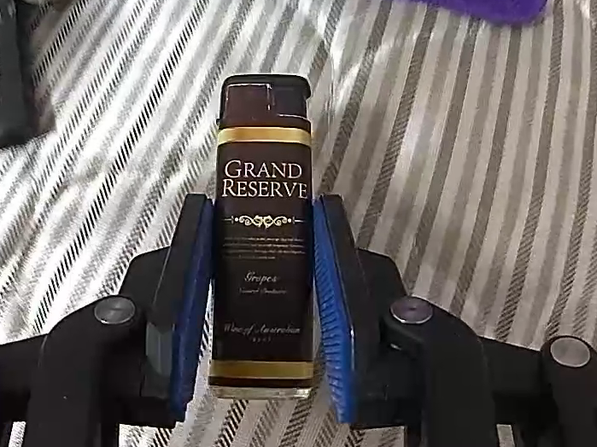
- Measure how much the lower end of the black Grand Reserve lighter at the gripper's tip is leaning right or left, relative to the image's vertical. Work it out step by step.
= Ends: lower (263, 398); upper (265, 75)
Result: 0 deg.
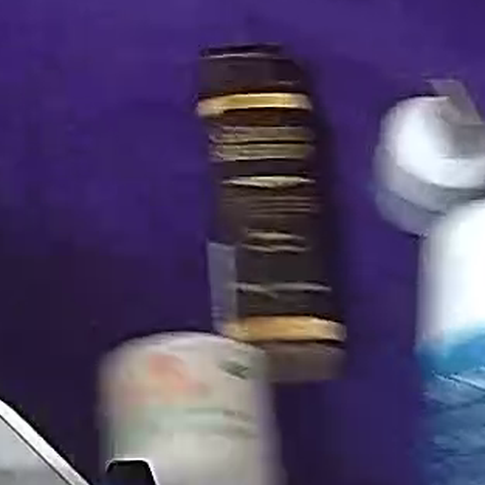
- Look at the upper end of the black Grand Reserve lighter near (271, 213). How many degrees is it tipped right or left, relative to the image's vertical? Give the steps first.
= Ends: upper (253, 42); lower (281, 384)
Result: Left by 5 deg.
